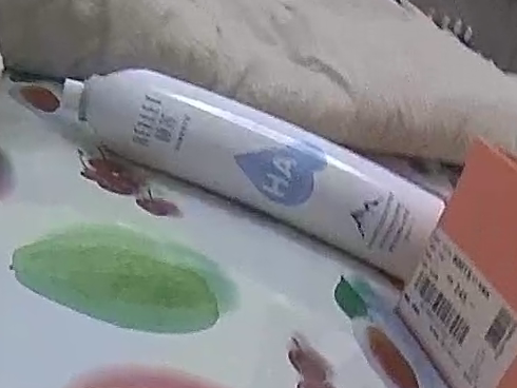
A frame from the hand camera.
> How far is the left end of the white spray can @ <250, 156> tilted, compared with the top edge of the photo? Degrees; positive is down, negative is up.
-23
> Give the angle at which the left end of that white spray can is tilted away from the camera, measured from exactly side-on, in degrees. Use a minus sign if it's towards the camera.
0
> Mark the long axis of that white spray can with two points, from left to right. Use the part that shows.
<63, 89> and <428, 243>
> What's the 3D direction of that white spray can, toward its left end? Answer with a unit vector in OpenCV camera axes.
[-0.92, -0.39, -0.02]
